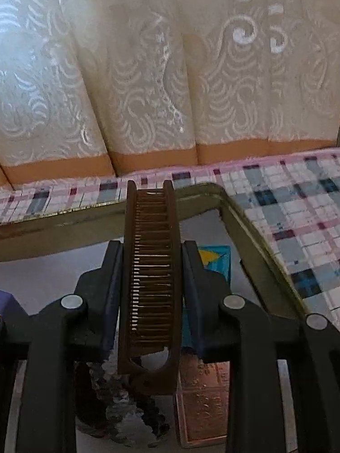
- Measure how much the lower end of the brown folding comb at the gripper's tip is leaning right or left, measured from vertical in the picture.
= 2 deg left
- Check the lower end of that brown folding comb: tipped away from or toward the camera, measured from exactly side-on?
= toward
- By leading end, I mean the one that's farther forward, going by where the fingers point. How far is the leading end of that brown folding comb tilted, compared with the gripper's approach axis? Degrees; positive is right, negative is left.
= 2
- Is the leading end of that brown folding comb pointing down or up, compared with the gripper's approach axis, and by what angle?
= 34 deg up
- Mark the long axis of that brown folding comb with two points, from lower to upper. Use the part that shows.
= 146,394 and 152,180
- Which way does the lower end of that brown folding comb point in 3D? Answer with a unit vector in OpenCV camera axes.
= x=0.02, y=0.86, z=-0.52
